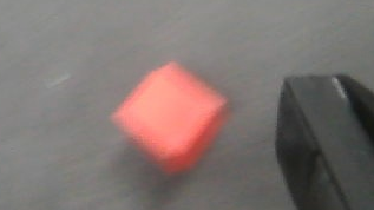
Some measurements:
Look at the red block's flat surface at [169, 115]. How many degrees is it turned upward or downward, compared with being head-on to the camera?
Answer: 18 degrees up
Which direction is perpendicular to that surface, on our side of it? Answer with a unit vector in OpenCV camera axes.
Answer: x=-0.02, y=-0.32, z=-0.95
